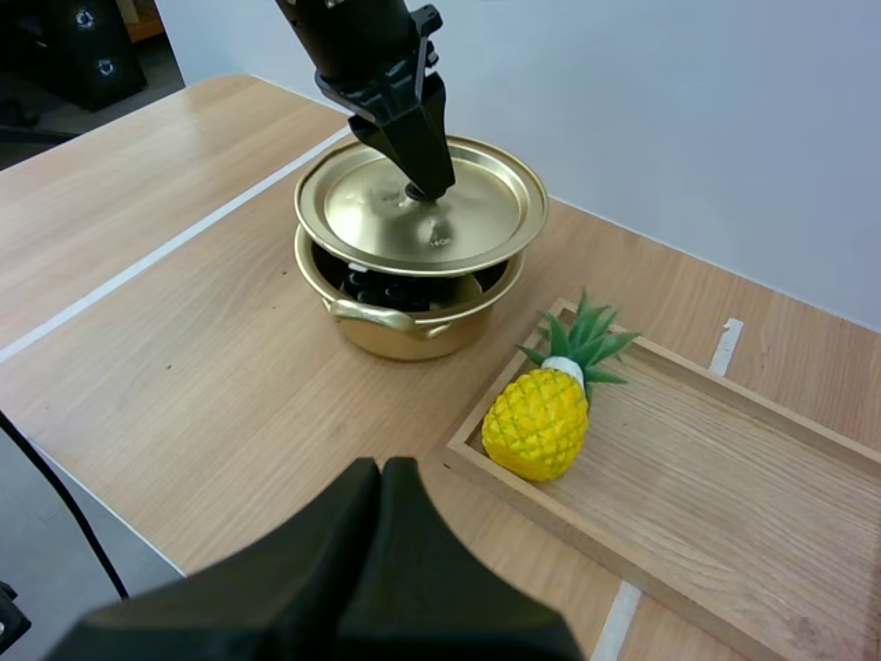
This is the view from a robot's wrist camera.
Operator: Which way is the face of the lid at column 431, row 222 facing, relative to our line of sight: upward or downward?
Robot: Up.
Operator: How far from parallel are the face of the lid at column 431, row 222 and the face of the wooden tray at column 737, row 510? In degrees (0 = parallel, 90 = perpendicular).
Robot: 3 degrees.
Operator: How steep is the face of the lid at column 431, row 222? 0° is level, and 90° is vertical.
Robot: 4 degrees.
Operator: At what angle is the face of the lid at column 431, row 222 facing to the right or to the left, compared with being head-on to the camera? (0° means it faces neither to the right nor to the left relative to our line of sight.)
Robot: Right by 7 degrees.
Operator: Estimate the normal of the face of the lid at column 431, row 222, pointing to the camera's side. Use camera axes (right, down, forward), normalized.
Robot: (0.09, -0.65, -0.76)
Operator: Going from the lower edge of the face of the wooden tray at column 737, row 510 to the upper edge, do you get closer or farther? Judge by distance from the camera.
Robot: Farther.
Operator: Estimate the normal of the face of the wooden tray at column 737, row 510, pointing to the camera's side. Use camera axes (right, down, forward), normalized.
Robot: (0.04, -0.64, -0.76)
